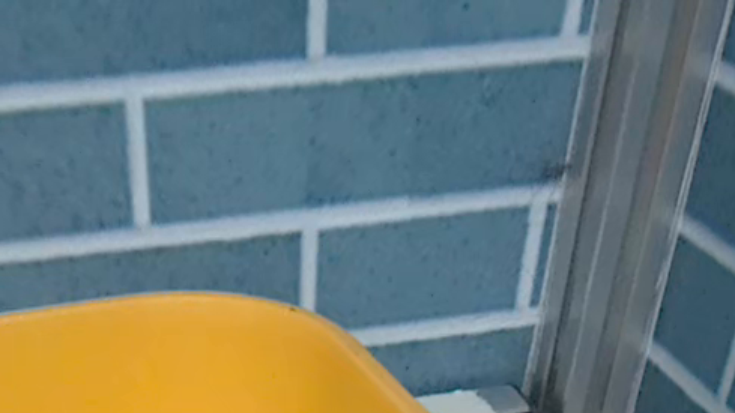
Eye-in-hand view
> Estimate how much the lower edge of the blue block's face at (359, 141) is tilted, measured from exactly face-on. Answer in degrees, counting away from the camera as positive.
15
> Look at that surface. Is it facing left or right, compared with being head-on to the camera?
right
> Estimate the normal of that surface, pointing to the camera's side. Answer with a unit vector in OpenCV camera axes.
x=0.34, y=0.27, z=-0.90
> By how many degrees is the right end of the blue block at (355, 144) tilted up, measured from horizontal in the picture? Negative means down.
4
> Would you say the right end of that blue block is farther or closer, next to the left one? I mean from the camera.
farther
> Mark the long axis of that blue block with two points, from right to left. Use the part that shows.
(572, 129) and (148, 160)
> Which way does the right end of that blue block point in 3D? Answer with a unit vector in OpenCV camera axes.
x=0.94, y=-0.03, z=0.34
